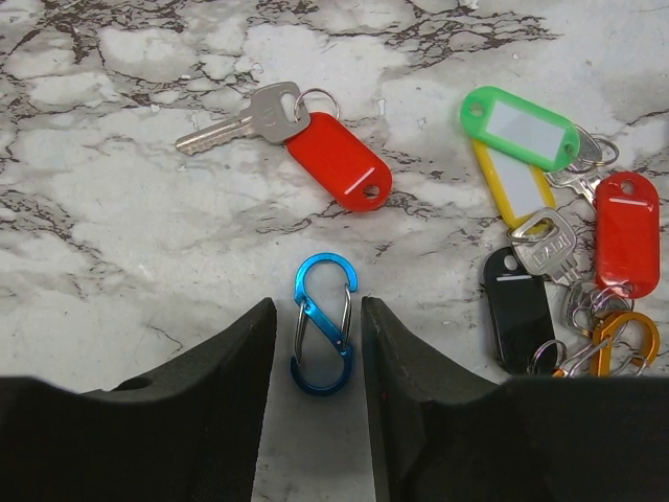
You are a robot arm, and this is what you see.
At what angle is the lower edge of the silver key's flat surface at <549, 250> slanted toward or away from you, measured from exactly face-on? 7 degrees toward me
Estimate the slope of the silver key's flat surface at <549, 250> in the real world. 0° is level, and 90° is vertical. 5 degrees
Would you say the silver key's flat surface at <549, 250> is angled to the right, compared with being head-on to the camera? Yes
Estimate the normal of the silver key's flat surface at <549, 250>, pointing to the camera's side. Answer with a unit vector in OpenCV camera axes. (0.08, -0.10, -0.99)
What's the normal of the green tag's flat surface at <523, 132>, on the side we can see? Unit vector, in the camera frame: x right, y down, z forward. (0.05, -0.06, -1.00)
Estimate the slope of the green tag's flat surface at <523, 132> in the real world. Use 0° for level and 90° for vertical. 5 degrees
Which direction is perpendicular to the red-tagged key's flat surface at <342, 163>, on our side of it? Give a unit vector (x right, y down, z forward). (-0.16, -0.24, -0.96)
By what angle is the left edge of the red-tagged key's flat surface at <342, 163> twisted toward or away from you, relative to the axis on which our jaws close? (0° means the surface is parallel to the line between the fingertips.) 9 degrees away from me
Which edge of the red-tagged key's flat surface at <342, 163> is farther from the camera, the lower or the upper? The upper edge
